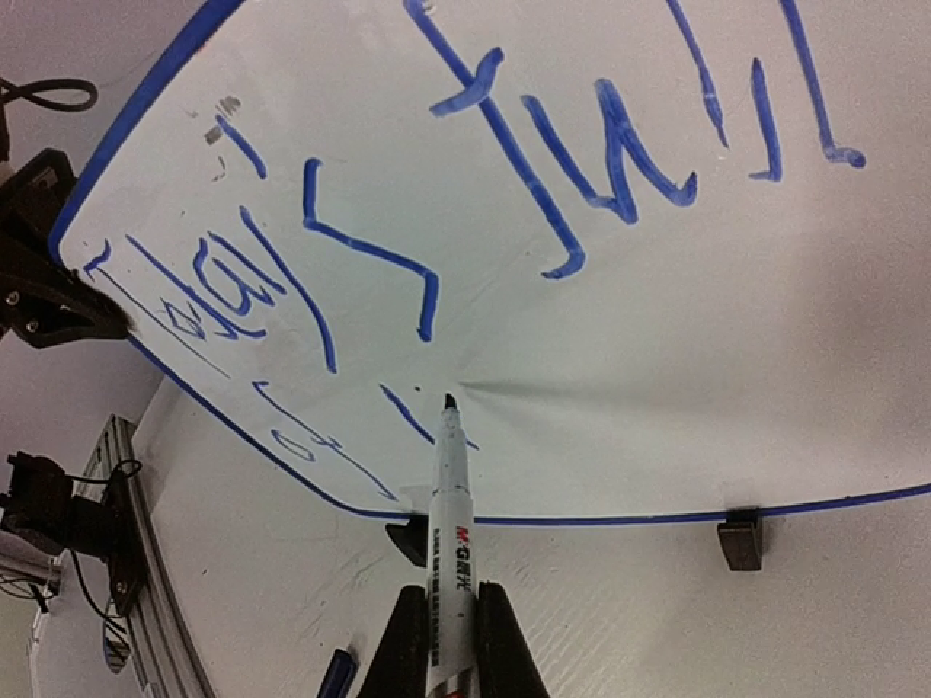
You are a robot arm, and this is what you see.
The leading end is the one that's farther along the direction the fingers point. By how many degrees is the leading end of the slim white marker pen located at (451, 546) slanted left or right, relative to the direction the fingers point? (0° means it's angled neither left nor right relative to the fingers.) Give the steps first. Ends: upper (452, 394); lower (450, 697)
Axis, lower to upper (right, down, forward): [-0.02, -0.53, 0.85]
Fingers: [-0.02, -0.44, 0.90]
Result: 0 deg
